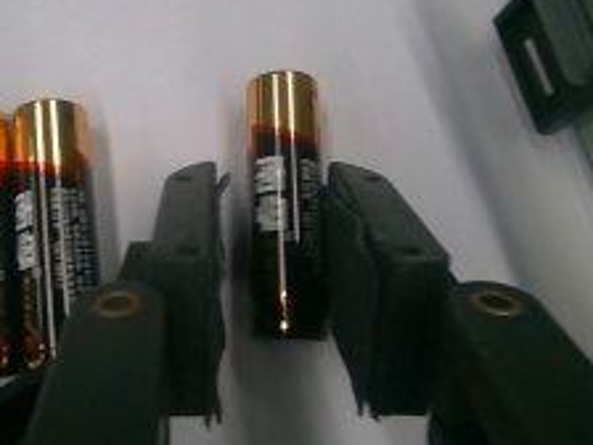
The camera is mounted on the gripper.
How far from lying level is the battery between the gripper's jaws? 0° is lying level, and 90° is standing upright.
2°.
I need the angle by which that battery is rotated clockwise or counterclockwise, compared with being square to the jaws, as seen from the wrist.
0°.
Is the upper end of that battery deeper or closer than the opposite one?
Deeper.
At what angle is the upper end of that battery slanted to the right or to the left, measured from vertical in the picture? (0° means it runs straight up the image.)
2° left.
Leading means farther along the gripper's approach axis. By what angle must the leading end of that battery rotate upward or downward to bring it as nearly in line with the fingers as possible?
Turn it 56° down.
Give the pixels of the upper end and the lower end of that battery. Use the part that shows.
(282, 70) and (291, 337)
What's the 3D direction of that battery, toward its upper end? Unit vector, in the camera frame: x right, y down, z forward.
[-0.03, -0.98, 0.19]
